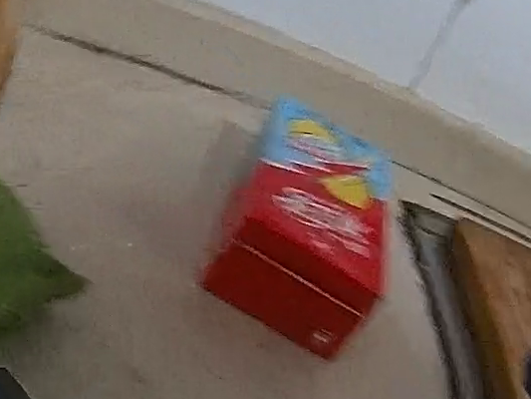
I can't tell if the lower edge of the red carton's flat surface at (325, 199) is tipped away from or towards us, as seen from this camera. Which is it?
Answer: towards us
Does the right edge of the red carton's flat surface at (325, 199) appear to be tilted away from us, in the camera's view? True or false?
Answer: true
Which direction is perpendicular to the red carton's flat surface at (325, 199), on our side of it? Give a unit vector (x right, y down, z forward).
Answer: [0.48, -0.70, -0.53]
